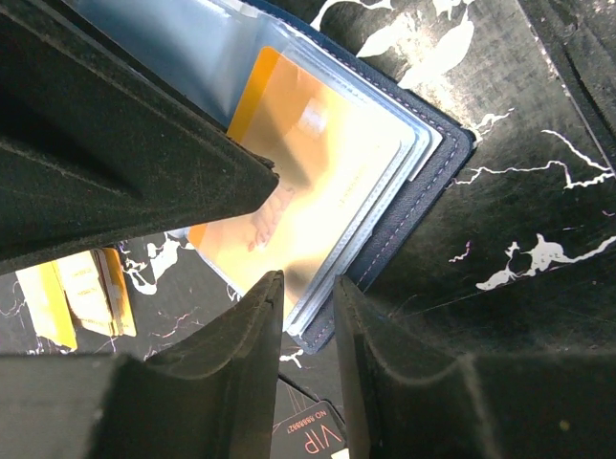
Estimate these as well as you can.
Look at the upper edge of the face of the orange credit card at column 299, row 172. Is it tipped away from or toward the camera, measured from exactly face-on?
Toward the camera.
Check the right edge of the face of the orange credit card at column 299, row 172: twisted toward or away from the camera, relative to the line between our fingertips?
Toward the camera.
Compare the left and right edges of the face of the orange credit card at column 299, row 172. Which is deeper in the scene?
The left edge.
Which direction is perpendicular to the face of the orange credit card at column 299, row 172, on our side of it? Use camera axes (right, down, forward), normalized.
[-0.48, 0.28, -0.83]
